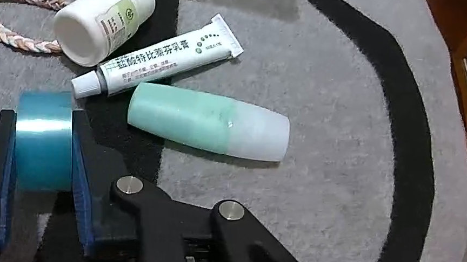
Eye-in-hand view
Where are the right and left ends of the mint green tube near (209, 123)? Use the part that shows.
(288, 142) and (130, 102)
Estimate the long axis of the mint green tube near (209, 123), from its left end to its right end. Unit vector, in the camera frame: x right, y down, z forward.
x=0.95, y=0.25, z=0.19
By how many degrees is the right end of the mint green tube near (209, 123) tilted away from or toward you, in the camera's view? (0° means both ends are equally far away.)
7 degrees away from me
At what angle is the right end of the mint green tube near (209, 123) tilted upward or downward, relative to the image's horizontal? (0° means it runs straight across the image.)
14 degrees downward
